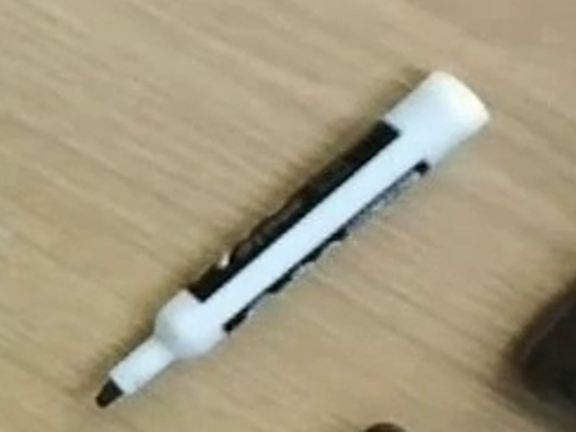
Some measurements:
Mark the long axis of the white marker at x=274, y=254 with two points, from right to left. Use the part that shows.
x=469, y=90 and x=98, y=402
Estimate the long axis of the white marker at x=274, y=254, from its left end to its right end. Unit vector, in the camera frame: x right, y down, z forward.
[0.73, -0.68, 0.06]
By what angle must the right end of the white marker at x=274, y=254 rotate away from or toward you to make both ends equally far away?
turn it 2° toward me
